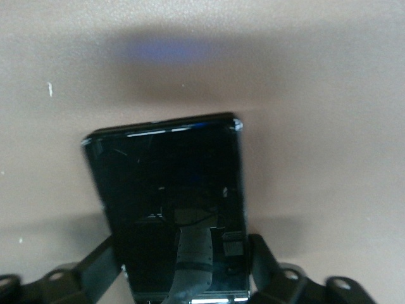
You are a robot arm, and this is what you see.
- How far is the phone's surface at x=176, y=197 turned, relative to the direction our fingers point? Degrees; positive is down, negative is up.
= 14
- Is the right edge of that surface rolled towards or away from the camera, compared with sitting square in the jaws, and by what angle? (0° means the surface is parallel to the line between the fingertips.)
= 2 deg towards
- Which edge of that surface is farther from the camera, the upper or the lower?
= Lower
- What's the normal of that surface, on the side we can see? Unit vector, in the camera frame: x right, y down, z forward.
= (-0.02, 0.34, -0.94)
